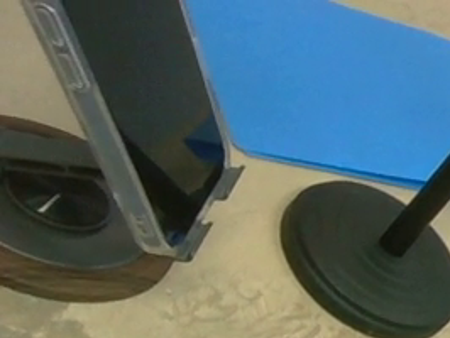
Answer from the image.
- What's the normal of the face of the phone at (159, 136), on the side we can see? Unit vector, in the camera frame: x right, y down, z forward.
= (0.93, 0.10, -0.37)
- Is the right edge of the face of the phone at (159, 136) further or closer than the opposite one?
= further
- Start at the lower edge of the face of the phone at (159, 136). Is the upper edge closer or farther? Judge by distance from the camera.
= closer
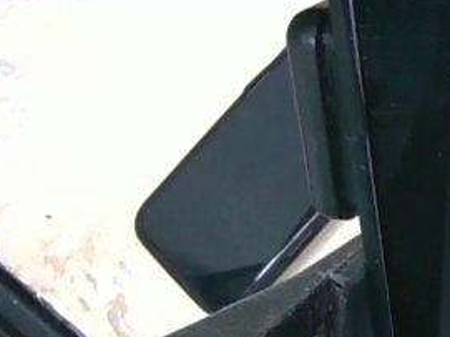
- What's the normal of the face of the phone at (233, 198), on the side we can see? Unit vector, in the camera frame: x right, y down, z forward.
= (-0.54, -0.14, -0.83)
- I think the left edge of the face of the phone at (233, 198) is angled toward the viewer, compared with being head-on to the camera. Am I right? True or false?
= false
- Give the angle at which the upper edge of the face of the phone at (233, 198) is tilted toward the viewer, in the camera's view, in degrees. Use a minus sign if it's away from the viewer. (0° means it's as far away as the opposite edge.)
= -7
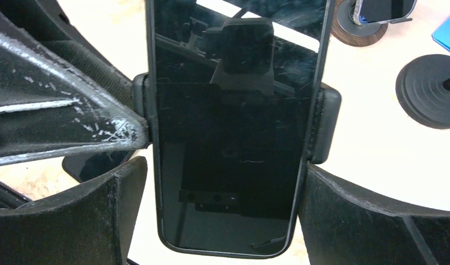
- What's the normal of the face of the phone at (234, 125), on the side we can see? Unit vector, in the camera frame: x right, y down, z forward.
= (-0.04, 0.30, -0.95)
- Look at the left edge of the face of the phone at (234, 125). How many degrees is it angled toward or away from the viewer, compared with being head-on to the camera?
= 0 degrees
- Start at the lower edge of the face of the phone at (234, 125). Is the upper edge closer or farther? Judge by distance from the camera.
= closer
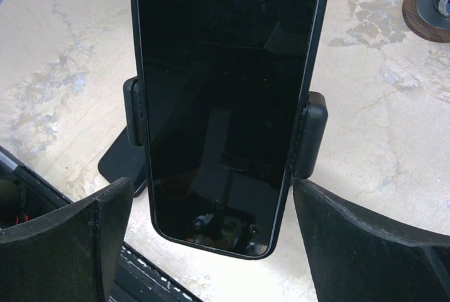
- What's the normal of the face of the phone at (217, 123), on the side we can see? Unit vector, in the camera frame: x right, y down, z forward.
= (-0.20, 0.44, -0.87)
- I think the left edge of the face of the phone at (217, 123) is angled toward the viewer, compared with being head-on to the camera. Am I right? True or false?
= false
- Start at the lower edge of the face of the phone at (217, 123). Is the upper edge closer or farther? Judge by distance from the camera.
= closer
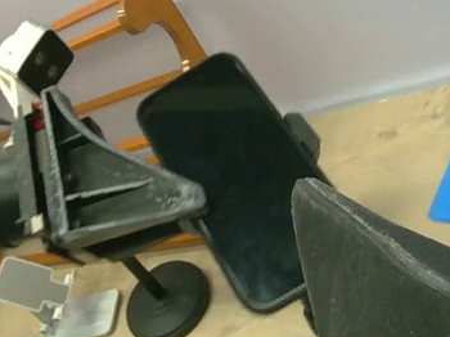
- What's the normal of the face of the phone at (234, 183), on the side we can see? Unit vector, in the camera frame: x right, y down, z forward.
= (-0.12, -0.30, -0.95)
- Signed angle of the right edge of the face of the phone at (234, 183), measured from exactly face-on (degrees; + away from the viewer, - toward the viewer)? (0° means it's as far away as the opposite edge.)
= -6
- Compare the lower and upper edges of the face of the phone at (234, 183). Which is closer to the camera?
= the lower edge
